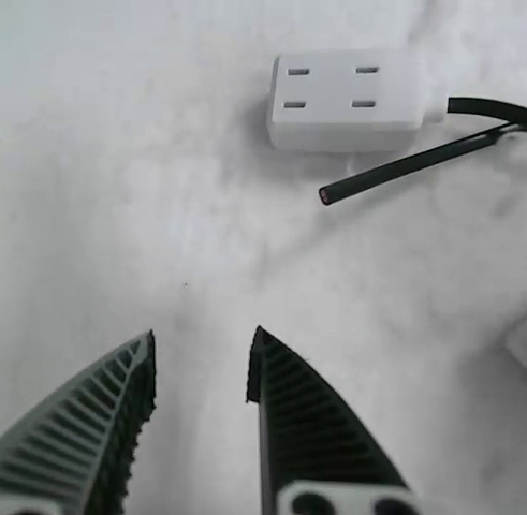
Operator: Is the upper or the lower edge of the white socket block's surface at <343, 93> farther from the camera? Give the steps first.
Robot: Normal (right, down, forward): [-0.09, -0.17, -0.98]
Result: upper
